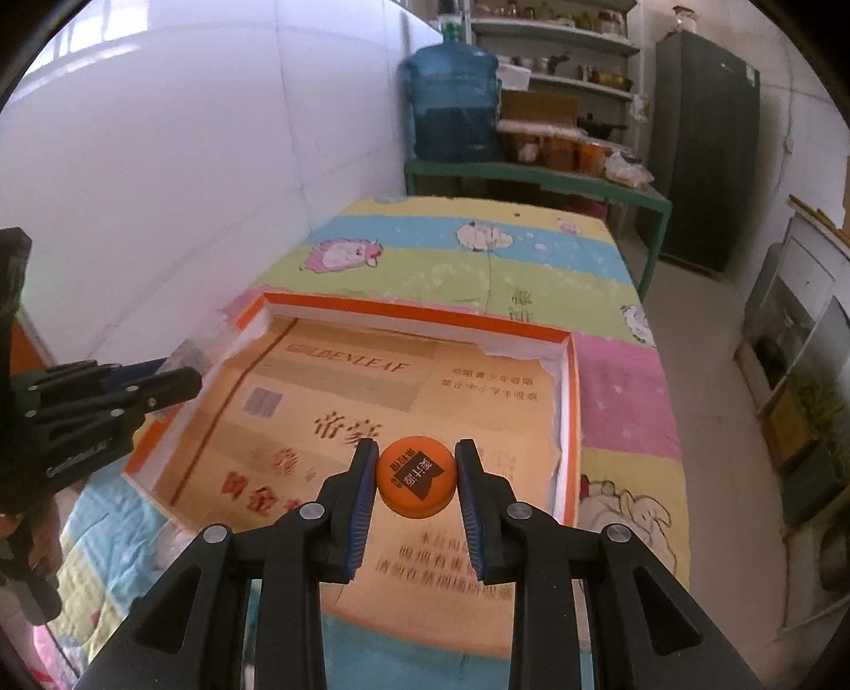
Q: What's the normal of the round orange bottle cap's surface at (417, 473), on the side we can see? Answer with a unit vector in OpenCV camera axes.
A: x=0.04, y=-0.70, z=-0.71
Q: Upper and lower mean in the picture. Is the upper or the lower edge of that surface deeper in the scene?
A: Upper
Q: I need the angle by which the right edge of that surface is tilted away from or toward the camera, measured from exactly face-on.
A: Away by 1 deg
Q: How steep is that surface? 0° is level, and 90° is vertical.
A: 5 deg
